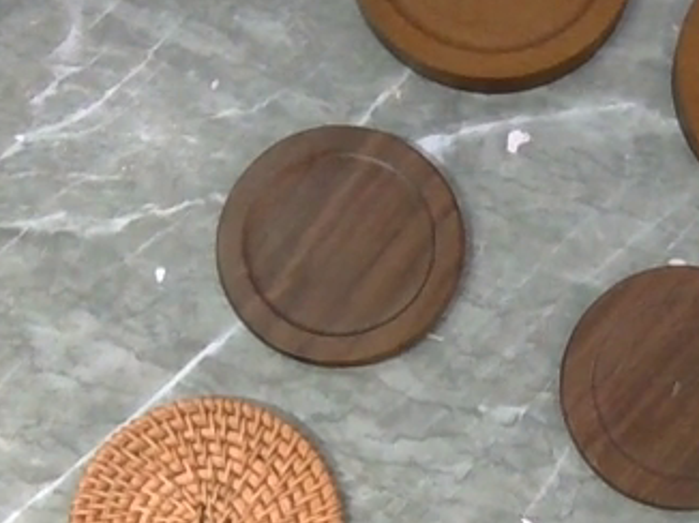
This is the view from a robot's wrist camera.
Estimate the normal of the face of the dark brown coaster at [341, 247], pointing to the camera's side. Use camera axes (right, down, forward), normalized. [-0.21, -0.33, -0.92]
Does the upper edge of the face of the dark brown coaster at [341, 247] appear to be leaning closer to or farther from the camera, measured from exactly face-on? Farther.
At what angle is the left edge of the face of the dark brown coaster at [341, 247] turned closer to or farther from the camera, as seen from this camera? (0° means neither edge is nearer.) 14 degrees farther.
